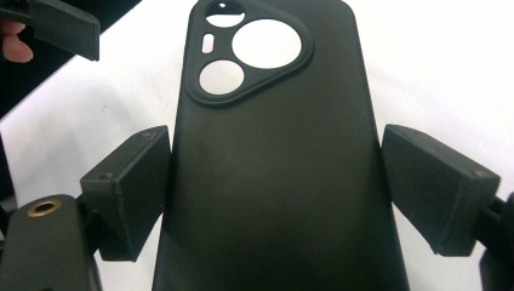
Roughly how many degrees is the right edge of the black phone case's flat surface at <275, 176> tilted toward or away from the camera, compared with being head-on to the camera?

away from the camera by 4°

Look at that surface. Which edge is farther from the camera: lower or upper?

the upper edge

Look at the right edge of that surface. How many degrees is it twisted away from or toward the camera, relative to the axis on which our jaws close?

toward the camera by 1°

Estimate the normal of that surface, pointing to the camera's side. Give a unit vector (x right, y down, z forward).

(0.00, -0.37, -0.93)

